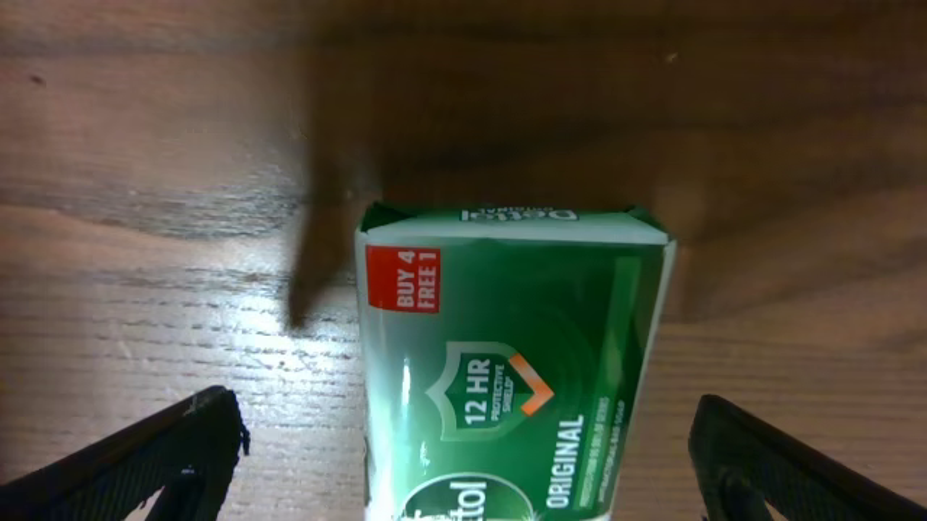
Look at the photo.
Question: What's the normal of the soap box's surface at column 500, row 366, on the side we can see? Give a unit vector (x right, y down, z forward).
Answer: [0.04, 0.33, -0.94]

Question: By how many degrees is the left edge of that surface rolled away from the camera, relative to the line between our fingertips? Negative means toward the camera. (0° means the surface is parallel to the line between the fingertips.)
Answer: -2

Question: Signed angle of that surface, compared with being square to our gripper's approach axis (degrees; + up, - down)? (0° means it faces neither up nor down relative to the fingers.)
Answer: 6

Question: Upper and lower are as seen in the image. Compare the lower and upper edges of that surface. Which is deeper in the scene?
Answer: lower

